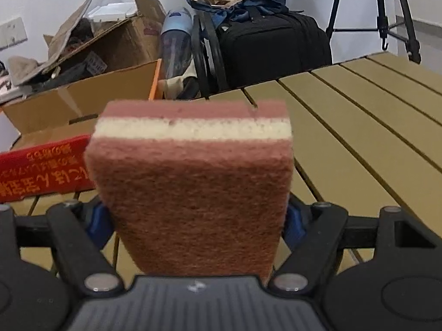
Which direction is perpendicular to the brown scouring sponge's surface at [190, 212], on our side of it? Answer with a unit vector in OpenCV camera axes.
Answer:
(-0.02, 0.64, -0.77)
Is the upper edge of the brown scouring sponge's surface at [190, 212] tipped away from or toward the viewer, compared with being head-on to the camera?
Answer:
toward
